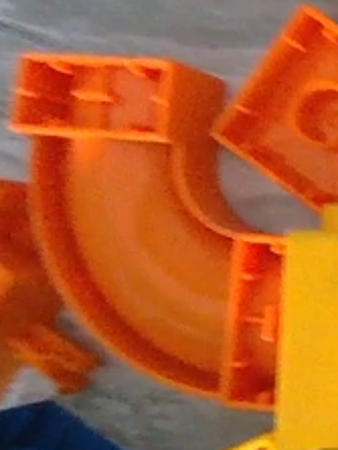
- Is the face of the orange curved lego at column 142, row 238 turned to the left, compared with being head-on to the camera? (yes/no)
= yes
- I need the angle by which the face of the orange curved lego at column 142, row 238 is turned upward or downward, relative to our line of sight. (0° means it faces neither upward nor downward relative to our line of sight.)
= down by 4 degrees
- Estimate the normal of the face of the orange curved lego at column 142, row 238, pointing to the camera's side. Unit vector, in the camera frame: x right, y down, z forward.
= (-0.62, 0.05, -0.78)
